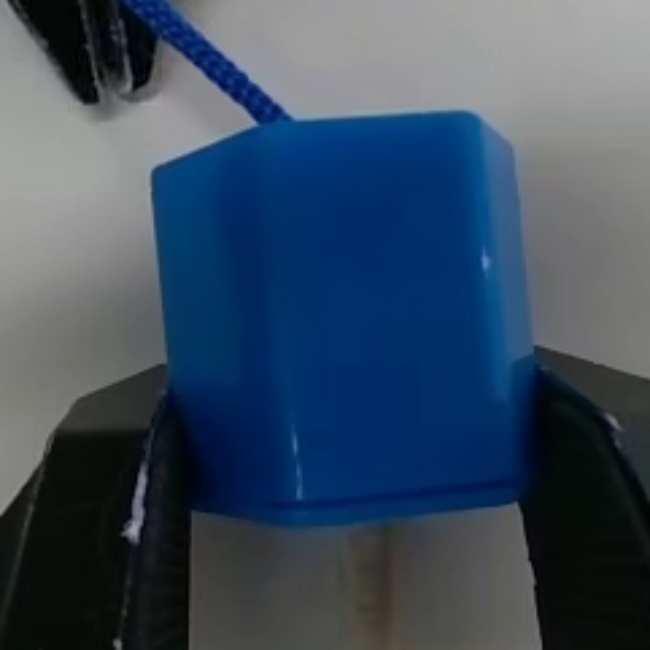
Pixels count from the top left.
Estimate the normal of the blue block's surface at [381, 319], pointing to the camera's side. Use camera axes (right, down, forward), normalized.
[0.15, -0.05, -0.99]
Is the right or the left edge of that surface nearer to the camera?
left
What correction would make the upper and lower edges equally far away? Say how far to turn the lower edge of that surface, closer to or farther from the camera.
turn it 3° farther from the camera
